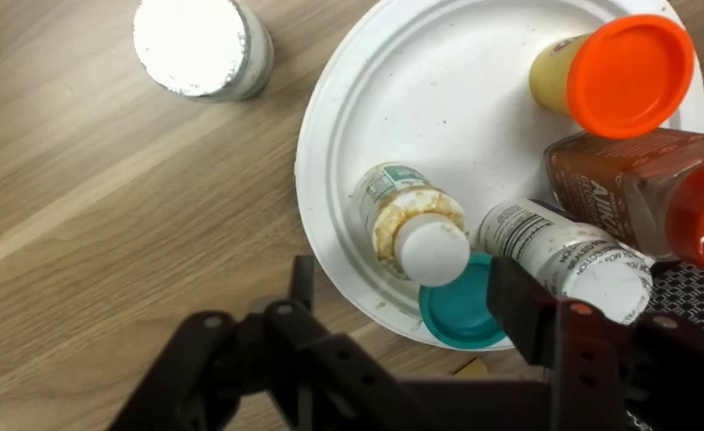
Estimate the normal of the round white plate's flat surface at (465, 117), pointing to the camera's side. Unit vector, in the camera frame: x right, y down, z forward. [0.09, 0.33, -0.94]
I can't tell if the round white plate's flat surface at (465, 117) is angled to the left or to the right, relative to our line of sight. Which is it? Right.
